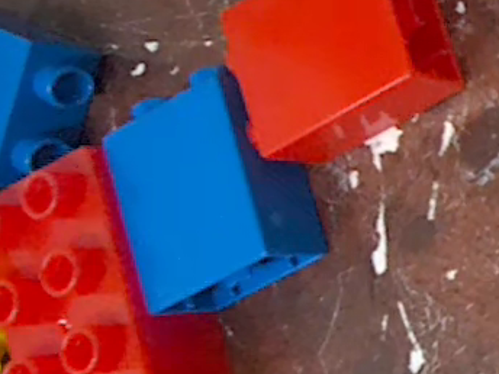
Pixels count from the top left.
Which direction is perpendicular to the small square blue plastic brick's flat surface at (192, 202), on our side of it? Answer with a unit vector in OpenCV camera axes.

[-0.74, -0.05, -0.67]

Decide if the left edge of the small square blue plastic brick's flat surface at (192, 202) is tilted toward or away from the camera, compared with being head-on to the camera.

Away

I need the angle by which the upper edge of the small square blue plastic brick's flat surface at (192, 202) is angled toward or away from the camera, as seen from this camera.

Away by 3 degrees

